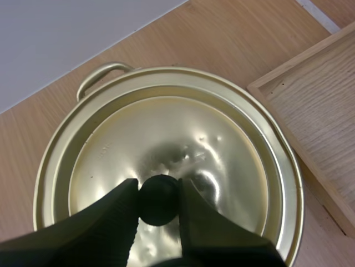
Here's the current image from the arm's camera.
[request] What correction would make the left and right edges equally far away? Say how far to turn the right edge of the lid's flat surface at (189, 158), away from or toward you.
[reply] 0 degrees
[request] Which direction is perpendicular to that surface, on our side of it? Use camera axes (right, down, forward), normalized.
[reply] [-0.07, -0.11, -0.99]
